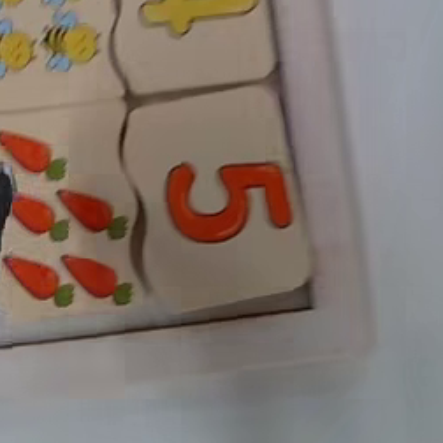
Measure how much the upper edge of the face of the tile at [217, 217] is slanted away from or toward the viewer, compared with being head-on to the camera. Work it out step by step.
Normal (right, down, forward): (0.11, 0.06, -0.99)
Result: Toward the viewer by 3 degrees
